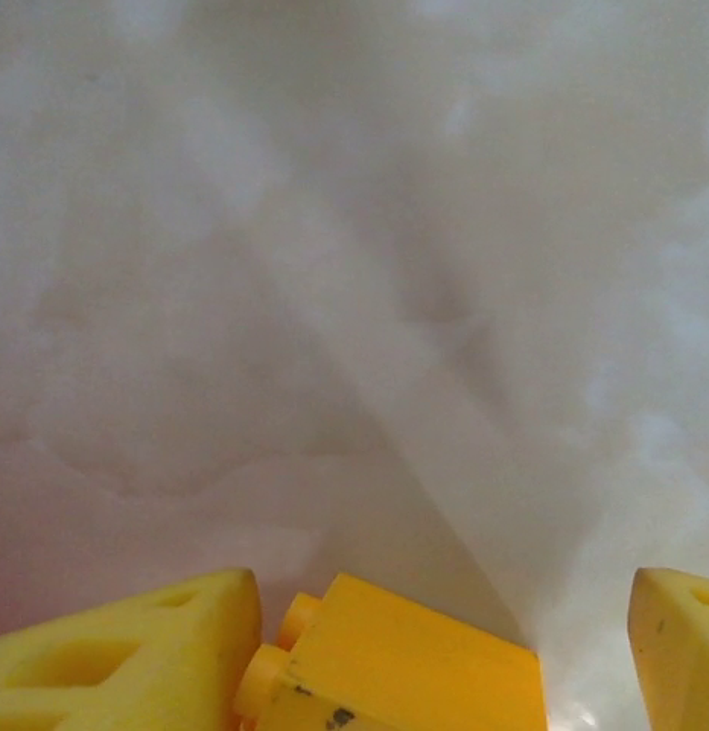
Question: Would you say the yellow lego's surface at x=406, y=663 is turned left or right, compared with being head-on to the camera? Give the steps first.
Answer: Normal (right, down, forward): (0.37, -0.92, -0.14)
Result: right

